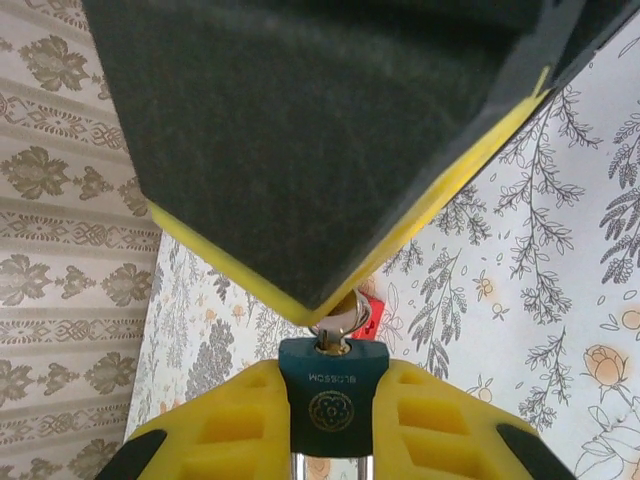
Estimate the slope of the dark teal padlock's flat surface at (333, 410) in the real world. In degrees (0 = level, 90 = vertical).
47°
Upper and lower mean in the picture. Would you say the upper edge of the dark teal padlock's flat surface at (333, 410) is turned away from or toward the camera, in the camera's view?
Toward
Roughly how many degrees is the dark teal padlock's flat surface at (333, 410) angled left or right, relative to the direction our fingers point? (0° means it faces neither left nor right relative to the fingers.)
0°
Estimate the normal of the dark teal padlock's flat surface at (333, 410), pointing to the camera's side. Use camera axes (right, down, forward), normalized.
[-0.01, 0.16, -0.99]
